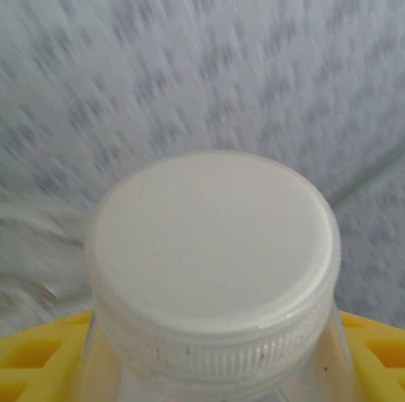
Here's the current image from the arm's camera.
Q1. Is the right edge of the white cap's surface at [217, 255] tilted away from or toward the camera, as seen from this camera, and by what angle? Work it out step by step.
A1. Normal (right, down, forward): x=0.02, y=-0.68, z=-0.73
Result: 4° away

